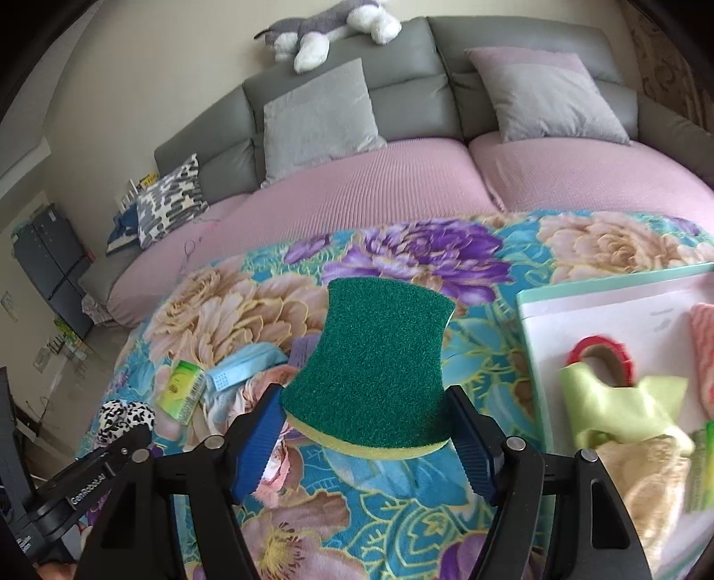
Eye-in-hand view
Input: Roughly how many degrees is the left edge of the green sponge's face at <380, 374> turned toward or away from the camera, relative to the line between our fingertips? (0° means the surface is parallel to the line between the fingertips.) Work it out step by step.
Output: Normal (right, down, forward): [0.01, -0.67, -0.74]
Line between the fingertips: [1.00, 0.00, -0.01]
Result: toward by 1°
